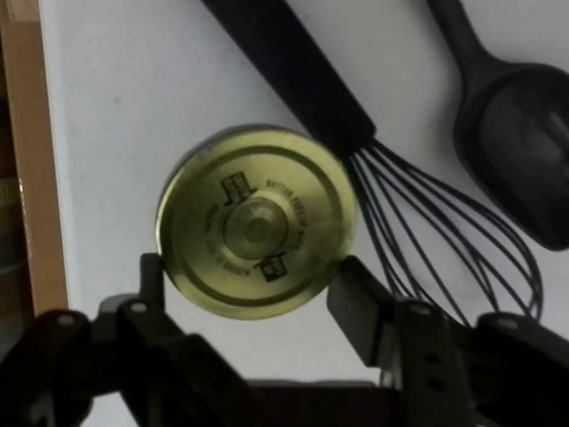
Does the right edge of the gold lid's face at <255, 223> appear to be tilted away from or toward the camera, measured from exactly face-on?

Away from the camera

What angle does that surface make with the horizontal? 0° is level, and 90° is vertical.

6 degrees

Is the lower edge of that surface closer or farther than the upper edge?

Farther

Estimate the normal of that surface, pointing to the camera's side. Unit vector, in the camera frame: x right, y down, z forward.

(0.22, 0.30, -0.93)

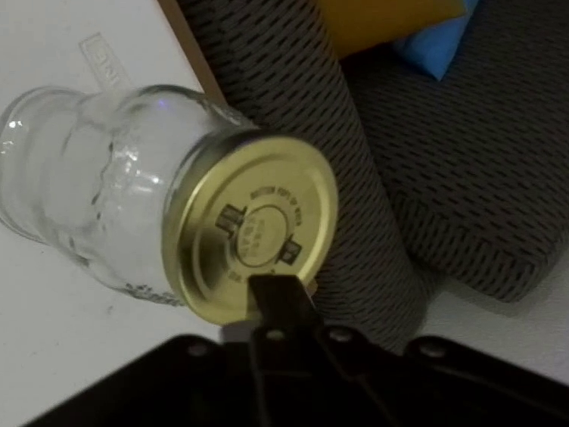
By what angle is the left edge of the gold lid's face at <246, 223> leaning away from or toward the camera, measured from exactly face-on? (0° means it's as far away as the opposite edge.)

Toward the camera by 35 degrees

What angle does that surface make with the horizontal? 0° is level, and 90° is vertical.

9 degrees

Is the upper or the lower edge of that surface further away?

The lower edge

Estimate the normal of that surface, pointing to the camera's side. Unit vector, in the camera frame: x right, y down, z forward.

(0.60, 0.26, -0.75)

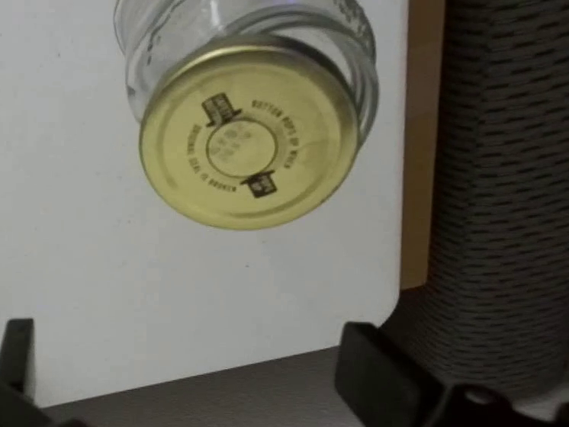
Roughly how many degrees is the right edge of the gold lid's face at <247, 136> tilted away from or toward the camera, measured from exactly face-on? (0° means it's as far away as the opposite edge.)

Away from the camera by 4 degrees

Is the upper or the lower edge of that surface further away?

The lower edge

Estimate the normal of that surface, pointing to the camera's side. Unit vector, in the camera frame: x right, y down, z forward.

(0.10, 0.55, -0.83)

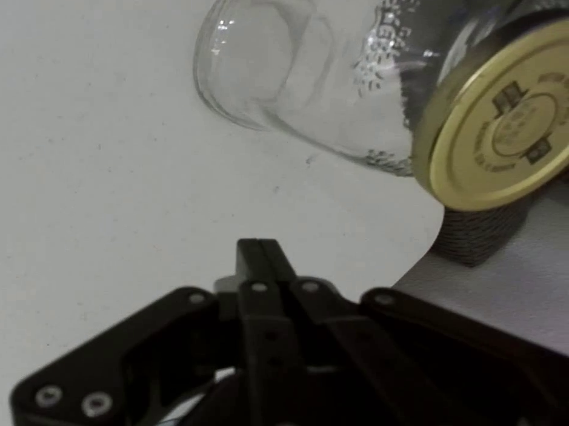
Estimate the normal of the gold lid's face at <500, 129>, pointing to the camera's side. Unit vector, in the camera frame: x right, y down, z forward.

(0.43, 0.48, -0.76)

